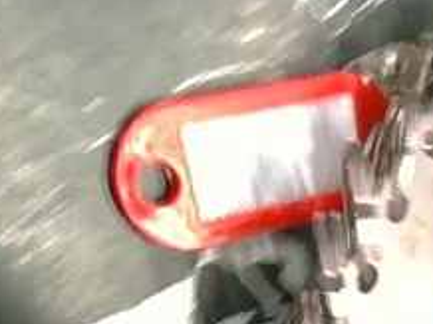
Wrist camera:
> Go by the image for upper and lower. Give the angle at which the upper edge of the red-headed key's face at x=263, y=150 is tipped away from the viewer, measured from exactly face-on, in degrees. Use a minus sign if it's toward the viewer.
-2
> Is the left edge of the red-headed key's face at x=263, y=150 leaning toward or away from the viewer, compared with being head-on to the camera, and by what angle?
25° toward the viewer
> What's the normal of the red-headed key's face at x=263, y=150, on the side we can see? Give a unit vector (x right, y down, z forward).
(0.37, 0.04, -0.93)
